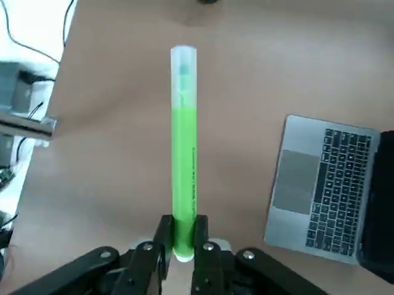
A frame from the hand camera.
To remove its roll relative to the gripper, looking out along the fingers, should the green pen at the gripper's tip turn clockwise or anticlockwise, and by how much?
0 deg
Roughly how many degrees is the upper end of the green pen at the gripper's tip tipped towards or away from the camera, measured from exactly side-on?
towards by 4 deg
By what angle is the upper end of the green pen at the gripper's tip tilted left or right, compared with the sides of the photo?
left by 1 deg
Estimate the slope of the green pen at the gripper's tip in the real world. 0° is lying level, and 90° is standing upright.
8 deg
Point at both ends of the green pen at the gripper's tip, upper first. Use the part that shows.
[183, 45] and [185, 261]
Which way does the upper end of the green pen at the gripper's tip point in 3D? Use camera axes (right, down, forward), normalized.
[-0.01, -1.00, -0.04]
